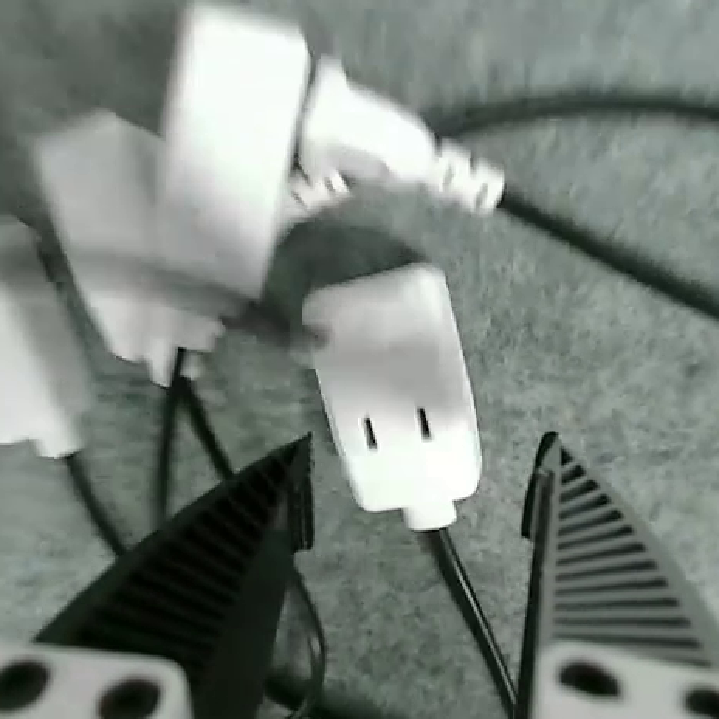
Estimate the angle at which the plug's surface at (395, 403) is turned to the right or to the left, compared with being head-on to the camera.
7° to the left.

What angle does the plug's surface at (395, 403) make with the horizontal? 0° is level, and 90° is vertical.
2°.

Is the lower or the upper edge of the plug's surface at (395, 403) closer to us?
The upper edge.

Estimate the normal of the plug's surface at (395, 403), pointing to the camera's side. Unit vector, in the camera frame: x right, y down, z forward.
[-0.17, 0.21, -0.96]

